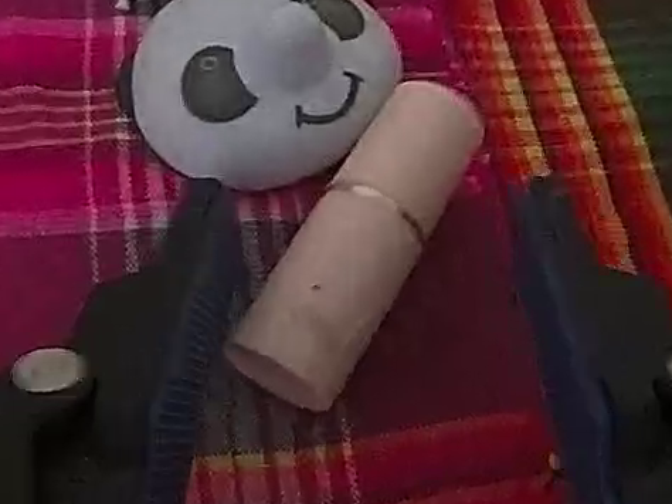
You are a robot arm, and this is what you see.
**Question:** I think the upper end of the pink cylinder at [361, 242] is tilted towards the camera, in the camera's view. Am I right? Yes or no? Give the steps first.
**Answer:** Ends: upper [452, 89]; lower [267, 393]
Axis, lower to upper (right, down, forward): (0.48, -0.79, 0.38)
Result: no

